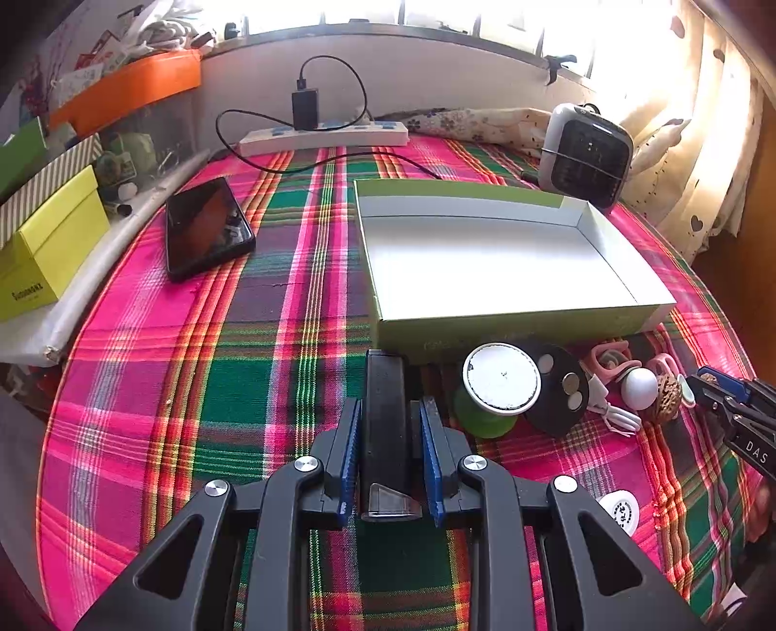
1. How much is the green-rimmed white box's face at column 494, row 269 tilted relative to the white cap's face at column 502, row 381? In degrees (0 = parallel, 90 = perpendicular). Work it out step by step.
Normal (right, down, forward): x=0.06, y=-0.65, z=-0.76
Other normal: x=-0.01, y=-0.67, z=-0.74
Result: 4 deg
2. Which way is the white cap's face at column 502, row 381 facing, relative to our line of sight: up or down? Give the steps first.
Normal (right, down, forward): x=-0.01, y=-0.67, z=-0.74
Result: up
